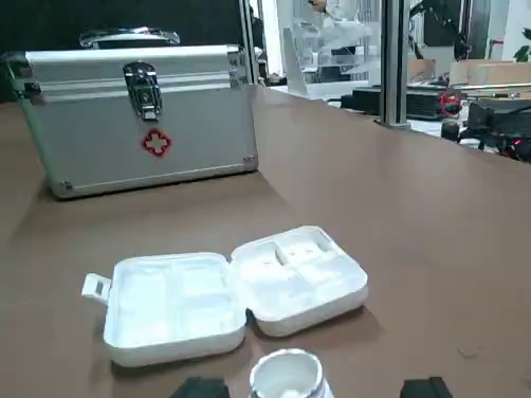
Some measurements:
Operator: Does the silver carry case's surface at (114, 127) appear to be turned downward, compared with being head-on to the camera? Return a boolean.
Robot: True
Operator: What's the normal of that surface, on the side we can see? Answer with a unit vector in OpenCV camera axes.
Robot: x=0.26, y=0.30, z=-0.92
